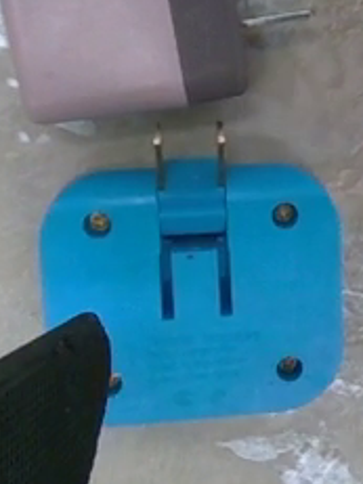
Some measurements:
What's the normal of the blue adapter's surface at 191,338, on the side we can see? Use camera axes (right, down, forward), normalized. (-0.01, 0.24, -0.97)
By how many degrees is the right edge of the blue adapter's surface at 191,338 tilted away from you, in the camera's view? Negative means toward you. 0
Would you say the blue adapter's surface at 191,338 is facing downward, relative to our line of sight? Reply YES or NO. YES
